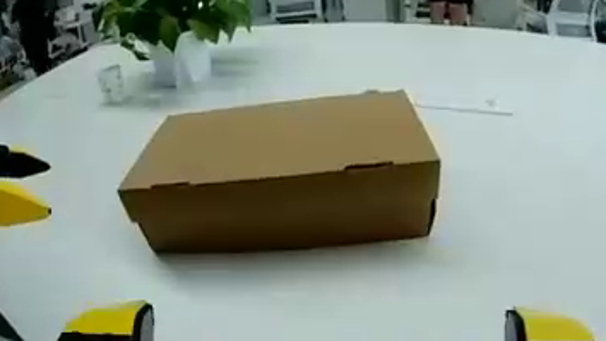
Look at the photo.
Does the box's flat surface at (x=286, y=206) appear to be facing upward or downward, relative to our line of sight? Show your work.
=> Normal (right, down, forward): (-0.03, 0.58, -0.81)
Result: down
